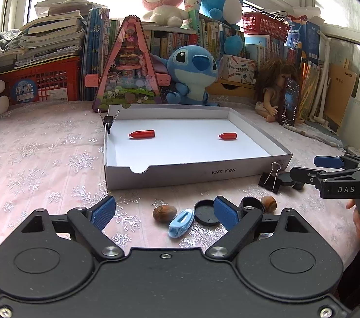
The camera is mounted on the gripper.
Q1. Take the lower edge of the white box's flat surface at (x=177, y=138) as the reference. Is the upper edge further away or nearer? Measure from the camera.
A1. Further away

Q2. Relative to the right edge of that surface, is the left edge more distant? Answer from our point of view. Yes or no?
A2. No

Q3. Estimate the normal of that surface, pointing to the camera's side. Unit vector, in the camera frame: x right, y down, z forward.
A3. x=0.15, y=-0.83, z=-0.54

